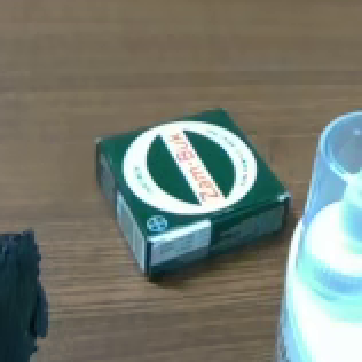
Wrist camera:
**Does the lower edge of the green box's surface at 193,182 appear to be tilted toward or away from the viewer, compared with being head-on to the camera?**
toward

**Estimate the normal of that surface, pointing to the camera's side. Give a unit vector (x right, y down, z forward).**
x=0.06, y=-0.72, z=-0.69

